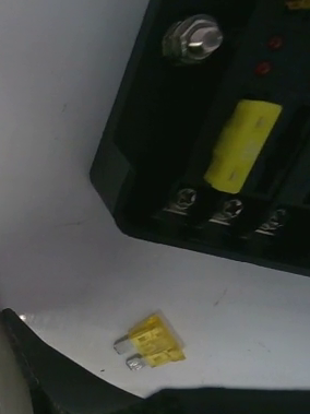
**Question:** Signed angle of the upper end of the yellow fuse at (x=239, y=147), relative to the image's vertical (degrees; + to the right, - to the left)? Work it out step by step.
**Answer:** Ends: upper (x=263, y=101); lower (x=217, y=189)
Result: 27

